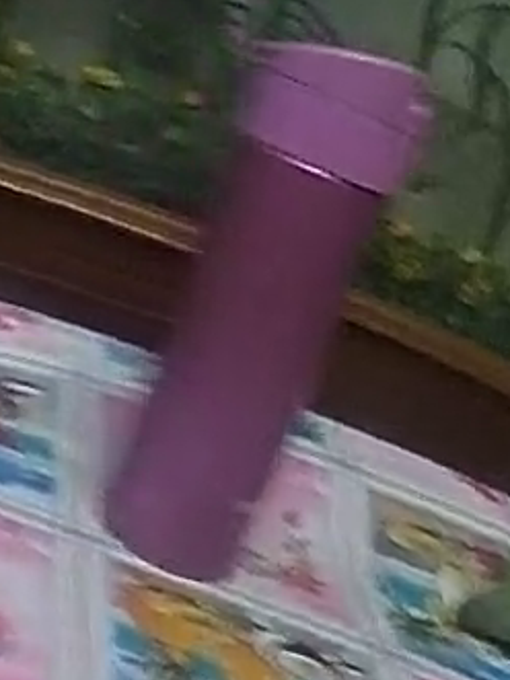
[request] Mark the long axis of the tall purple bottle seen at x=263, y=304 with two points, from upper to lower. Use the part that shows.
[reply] x=349, y=40 and x=159, y=566
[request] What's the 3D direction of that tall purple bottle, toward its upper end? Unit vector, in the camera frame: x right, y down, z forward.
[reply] (0.38, -0.90, -0.22)
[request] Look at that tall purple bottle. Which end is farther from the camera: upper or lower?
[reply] Lower
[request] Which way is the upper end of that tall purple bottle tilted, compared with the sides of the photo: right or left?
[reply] Right
